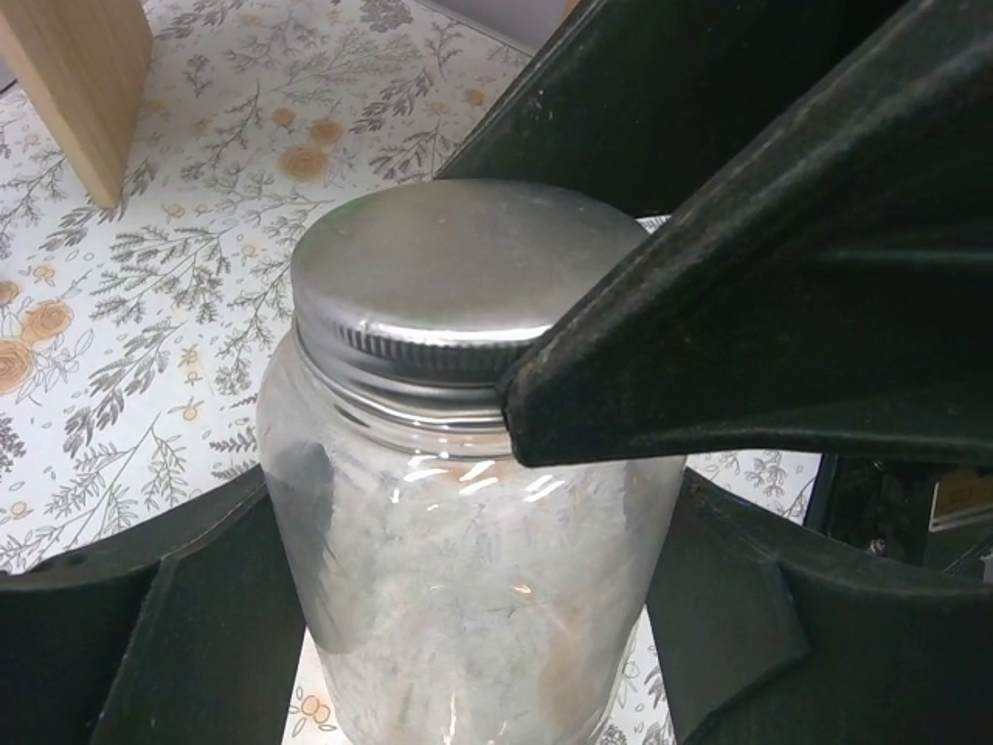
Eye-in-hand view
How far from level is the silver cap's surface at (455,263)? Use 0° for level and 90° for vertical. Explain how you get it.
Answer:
Normal (right, down, forward): [0.05, -0.80, -0.60]
Up: [0.16, -0.44, -0.88]
Result: 27°
